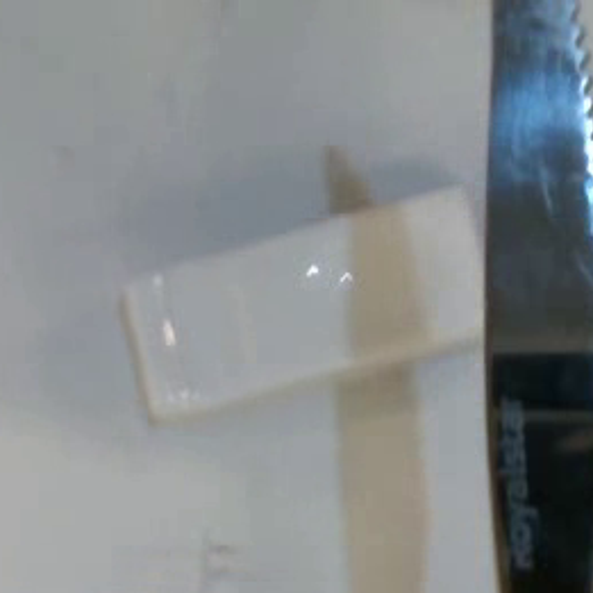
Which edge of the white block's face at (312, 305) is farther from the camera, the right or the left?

Left

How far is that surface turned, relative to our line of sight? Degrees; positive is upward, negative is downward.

8

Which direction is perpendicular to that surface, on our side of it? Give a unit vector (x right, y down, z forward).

(-0.17, -0.15, -0.97)

